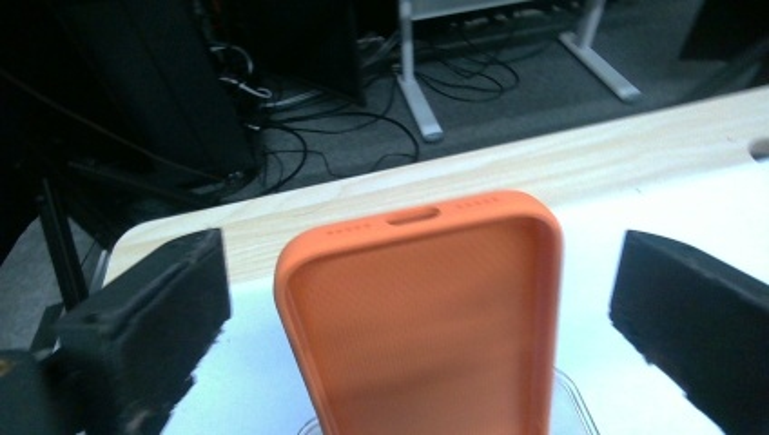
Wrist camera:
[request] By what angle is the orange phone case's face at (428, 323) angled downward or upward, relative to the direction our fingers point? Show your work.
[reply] Normal (right, down, forward): (0.10, 0.43, -0.89)
Fingers: (0.00, -0.32, 0.95)
Result: Downward by 7°
